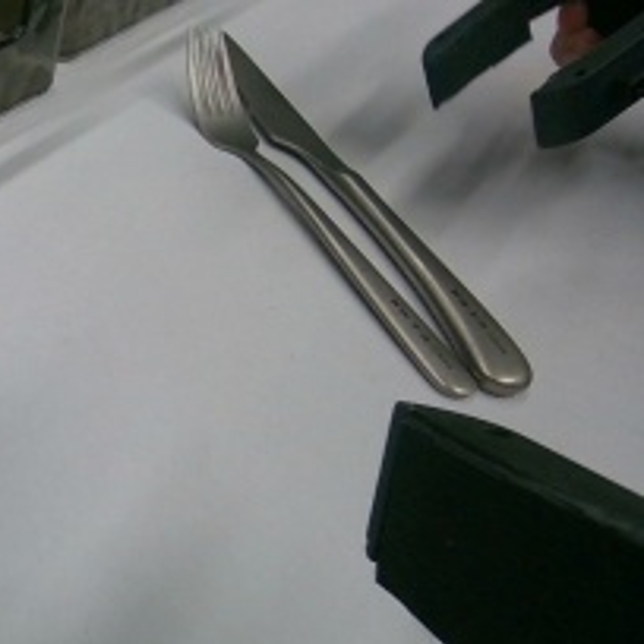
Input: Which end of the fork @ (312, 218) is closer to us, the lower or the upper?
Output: The lower end.
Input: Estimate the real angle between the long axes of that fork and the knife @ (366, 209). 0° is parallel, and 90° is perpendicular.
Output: 1 degree.
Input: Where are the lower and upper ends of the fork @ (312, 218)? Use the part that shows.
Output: (465, 396) and (168, 53)
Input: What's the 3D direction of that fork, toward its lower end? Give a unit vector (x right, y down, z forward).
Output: (0.49, 0.71, -0.51)
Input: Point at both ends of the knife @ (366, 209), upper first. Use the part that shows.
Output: (216, 51) and (532, 384)
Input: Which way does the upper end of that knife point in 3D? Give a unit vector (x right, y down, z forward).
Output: (-0.48, -0.70, 0.53)
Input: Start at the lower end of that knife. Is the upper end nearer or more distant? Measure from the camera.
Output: More distant.
